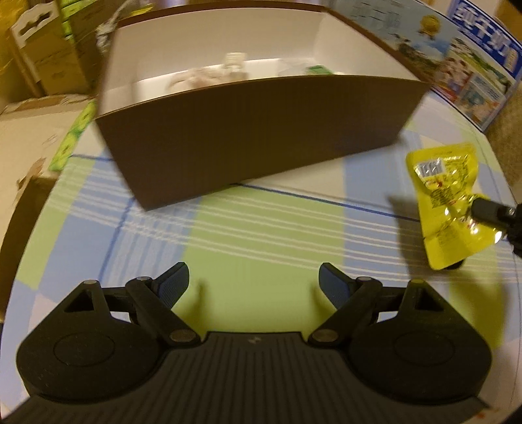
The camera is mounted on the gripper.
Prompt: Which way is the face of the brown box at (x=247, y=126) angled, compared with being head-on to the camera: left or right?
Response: right

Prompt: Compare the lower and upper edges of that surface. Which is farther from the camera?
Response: lower

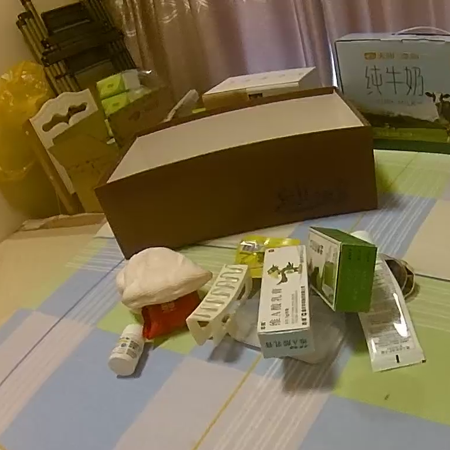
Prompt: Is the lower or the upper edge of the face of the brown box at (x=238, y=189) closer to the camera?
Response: upper

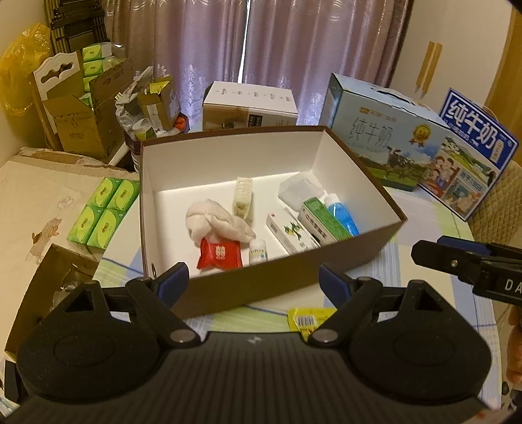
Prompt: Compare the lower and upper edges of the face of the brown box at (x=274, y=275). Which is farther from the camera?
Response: lower

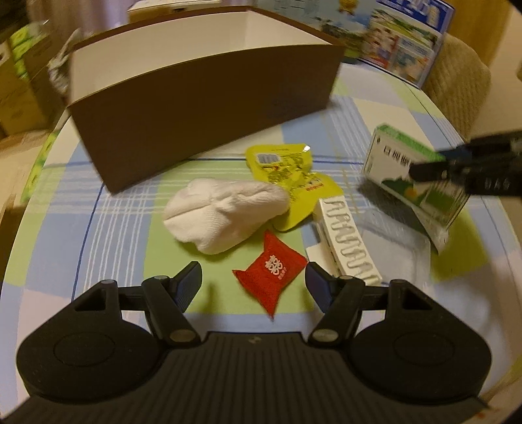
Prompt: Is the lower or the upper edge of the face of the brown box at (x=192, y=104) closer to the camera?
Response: upper

